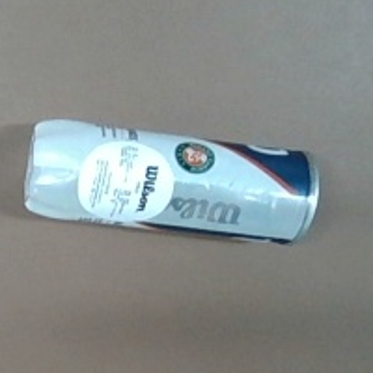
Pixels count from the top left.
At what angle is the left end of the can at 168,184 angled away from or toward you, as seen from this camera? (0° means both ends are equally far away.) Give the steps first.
Ends: left 29,164; right 316,205
Axis, right to left (right, down, forward): [-0.95, -0.15, -0.26]
Result: toward me by 14°
